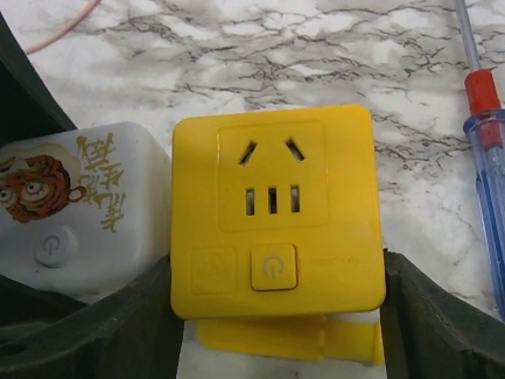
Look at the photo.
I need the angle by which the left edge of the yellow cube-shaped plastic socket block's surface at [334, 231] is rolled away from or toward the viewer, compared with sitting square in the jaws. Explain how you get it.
Normal (right, down, forward): x=-0.22, y=-0.30, z=-0.93
Line between the fingertips: x=0.99, y=-0.02, z=-0.13
Result: away by 5°
